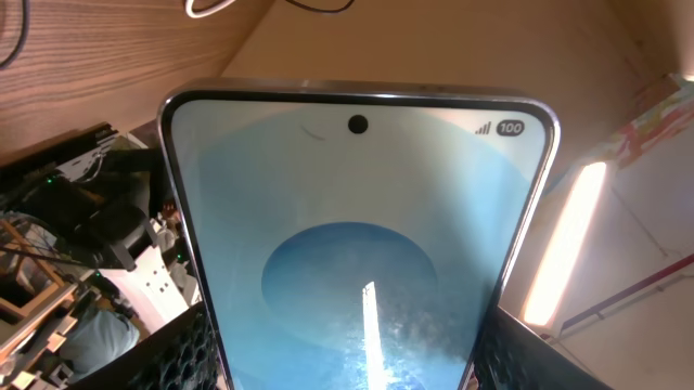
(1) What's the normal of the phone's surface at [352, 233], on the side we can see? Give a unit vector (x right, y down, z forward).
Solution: (-0.02, 0.49, -0.87)
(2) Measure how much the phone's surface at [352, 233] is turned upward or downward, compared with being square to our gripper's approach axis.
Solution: 3° down
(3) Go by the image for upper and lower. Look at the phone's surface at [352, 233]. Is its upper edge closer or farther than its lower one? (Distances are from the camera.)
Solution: closer
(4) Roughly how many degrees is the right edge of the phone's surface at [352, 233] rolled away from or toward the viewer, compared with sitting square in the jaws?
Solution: 1° toward
